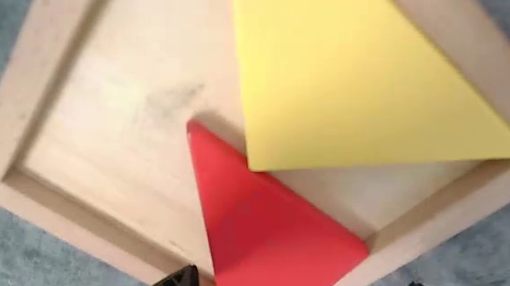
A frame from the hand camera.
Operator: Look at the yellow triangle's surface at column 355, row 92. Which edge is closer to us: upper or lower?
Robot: the upper edge
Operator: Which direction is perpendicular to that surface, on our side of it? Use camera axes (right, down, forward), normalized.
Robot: [-0.05, 0.48, -0.88]
